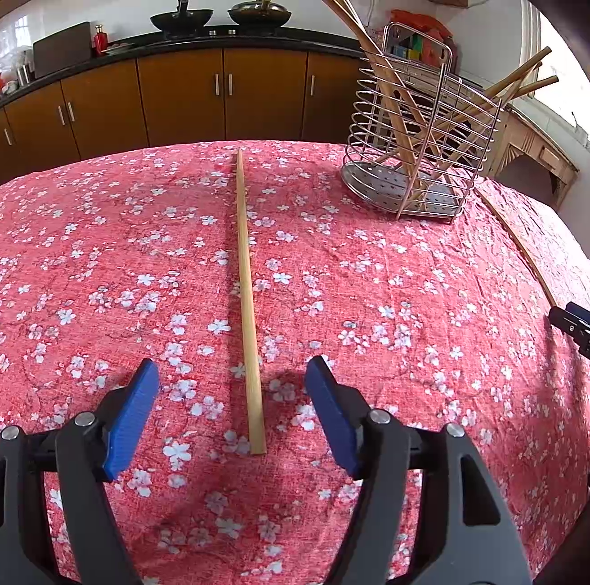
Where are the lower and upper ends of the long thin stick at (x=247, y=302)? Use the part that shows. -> (x=255, y=454) and (x=236, y=149)
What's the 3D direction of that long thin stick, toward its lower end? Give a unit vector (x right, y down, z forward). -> x=0.15, y=0.79, z=-0.59
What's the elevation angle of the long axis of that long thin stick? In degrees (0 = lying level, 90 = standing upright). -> 0 degrees.
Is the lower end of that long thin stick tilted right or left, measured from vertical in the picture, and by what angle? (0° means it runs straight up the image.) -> 4 degrees right.
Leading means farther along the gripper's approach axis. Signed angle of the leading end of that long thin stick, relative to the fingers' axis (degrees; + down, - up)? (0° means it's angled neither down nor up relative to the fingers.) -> -37
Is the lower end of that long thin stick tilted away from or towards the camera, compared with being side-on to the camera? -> Towards.
